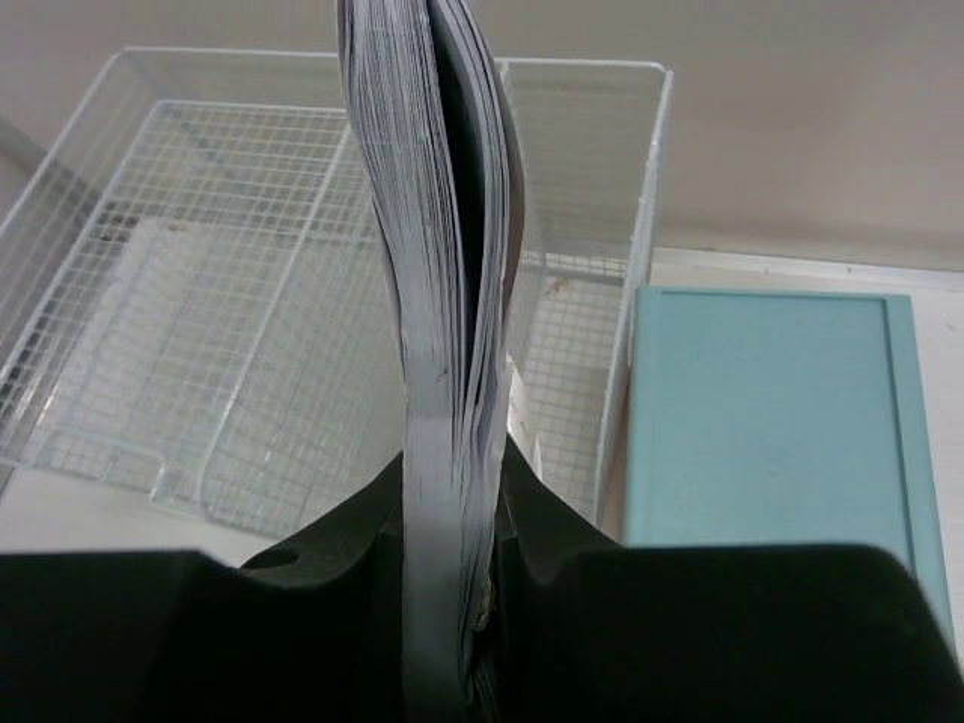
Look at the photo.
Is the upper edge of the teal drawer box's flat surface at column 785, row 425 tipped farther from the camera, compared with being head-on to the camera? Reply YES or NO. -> YES
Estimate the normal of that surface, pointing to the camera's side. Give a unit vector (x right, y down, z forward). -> [-0.19, -0.38, -0.91]
